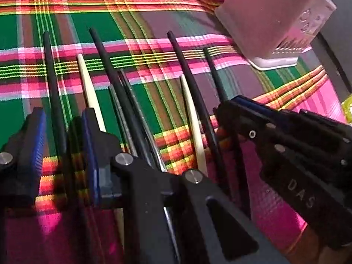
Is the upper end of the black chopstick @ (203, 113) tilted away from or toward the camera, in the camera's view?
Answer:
Away from the camera.
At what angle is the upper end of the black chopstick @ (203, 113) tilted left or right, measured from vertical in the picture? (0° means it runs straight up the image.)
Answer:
Left by 20 deg.
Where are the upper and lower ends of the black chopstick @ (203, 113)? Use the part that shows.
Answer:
(168, 31) and (226, 197)
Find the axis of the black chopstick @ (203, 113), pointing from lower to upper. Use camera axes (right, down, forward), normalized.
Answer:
[-0.30, -0.92, 0.23]
